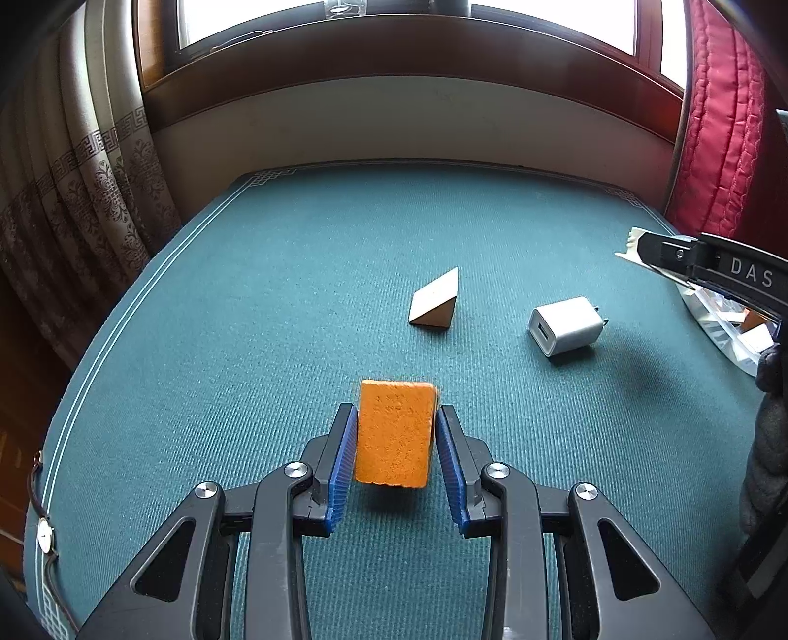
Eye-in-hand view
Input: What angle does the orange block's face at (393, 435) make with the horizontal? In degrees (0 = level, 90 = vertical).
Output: 28°
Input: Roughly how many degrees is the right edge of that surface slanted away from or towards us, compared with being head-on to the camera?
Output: towards us by 8°
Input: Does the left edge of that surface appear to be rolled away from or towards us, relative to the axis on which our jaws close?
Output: away from us
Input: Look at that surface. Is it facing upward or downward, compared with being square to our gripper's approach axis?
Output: upward
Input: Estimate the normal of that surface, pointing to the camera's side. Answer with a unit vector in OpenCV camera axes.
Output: x=-0.14, y=-0.28, z=-0.95
